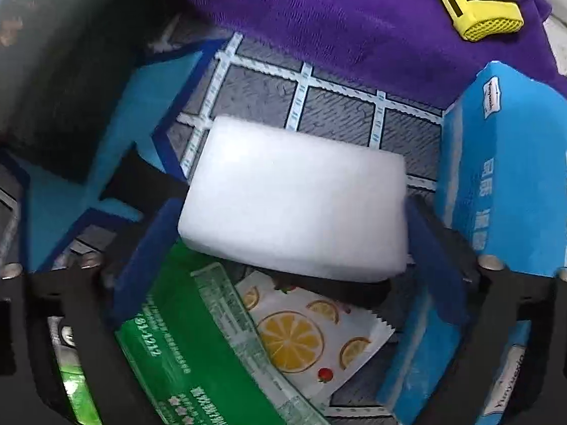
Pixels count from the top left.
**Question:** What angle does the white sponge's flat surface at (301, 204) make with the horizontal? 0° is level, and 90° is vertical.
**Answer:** 5°

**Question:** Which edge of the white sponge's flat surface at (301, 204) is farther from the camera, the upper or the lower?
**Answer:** The upper edge

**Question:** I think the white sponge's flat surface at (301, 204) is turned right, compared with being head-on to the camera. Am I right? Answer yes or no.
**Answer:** Yes

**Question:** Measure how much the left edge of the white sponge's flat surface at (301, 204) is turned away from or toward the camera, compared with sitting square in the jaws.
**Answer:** Toward the camera by 6°

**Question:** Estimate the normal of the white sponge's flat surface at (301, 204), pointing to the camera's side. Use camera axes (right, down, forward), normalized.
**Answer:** [0.10, -0.25, -0.96]

